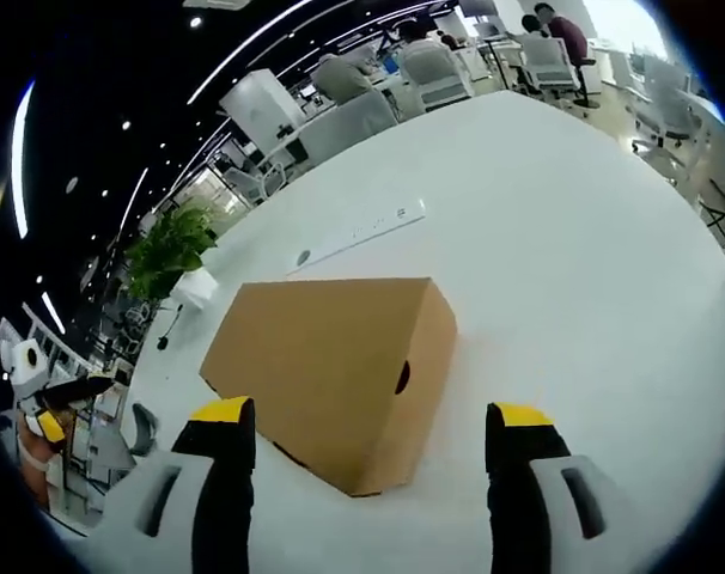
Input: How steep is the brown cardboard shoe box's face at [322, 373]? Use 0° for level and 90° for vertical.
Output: 1°
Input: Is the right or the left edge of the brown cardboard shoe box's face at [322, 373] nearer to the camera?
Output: right
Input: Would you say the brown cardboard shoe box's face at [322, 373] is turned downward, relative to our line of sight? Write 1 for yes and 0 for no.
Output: 0
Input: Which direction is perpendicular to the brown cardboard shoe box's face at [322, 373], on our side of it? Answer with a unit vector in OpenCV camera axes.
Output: (-0.49, -0.57, -0.67)
